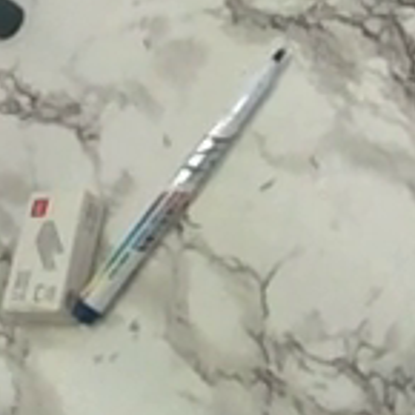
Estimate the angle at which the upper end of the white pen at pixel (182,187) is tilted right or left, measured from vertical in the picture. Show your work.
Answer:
Ends: upper (289,50); lower (78,319)
Result: 38° right
